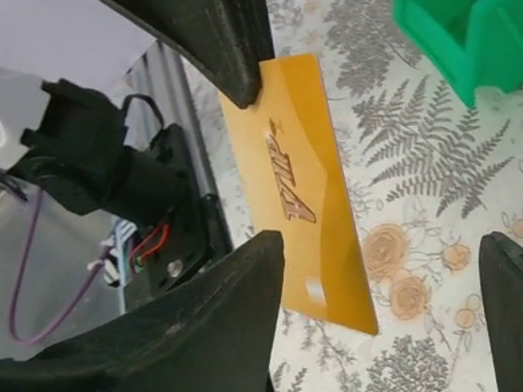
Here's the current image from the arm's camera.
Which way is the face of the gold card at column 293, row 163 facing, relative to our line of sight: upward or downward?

Downward.

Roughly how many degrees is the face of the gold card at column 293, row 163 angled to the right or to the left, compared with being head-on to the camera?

56 deg to the left.

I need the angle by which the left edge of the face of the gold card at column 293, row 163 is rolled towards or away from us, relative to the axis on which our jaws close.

45 deg away from us.

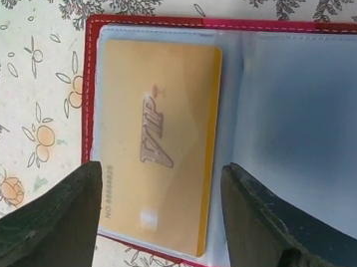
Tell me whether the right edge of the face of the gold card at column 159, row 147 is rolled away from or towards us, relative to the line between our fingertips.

Towards us.

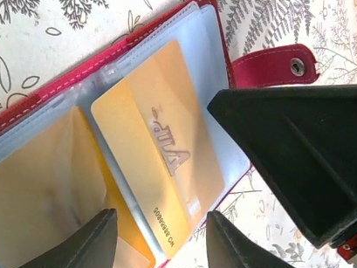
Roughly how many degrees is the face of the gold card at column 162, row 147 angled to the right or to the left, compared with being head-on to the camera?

49 deg to the right.

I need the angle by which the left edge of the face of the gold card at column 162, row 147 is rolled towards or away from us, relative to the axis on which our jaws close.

49 deg towards us.

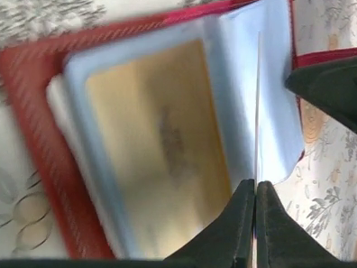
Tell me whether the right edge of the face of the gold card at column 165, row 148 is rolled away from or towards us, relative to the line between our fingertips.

Away from us.

